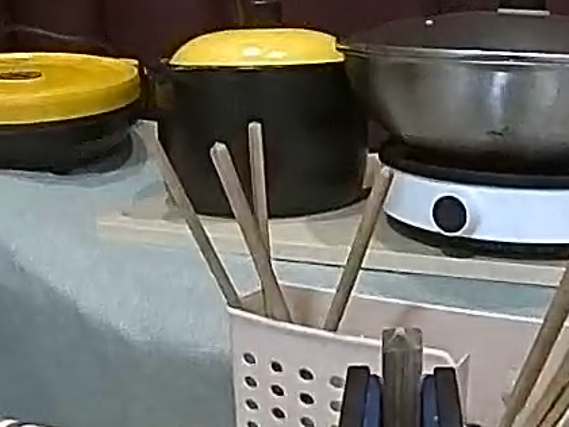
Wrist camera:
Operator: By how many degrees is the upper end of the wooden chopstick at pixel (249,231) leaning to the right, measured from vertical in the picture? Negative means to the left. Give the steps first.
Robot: Ends: upper (216,141); lower (284,321)
Result: -21
